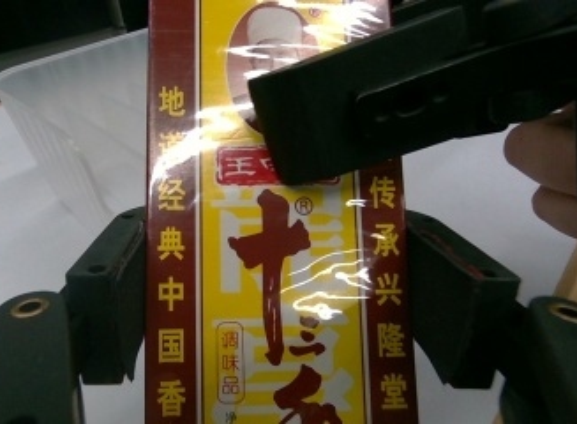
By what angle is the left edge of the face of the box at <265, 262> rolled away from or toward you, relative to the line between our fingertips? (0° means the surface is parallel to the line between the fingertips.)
2° toward
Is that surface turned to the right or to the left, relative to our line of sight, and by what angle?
6° right
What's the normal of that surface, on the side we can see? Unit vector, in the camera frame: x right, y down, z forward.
x=0.17, y=-0.11, z=-0.98
